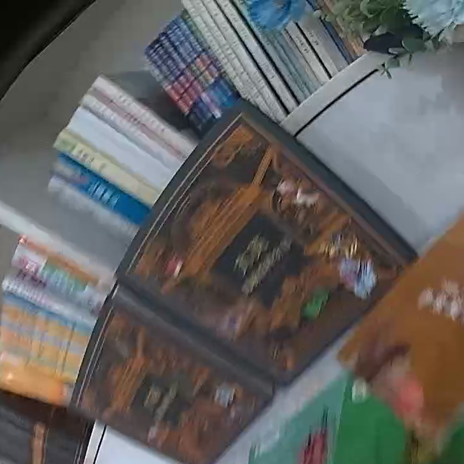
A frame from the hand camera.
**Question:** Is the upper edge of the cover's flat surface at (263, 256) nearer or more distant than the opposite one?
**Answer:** nearer

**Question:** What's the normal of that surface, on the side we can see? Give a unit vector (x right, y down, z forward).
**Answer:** (-0.25, 0.31, -0.92)

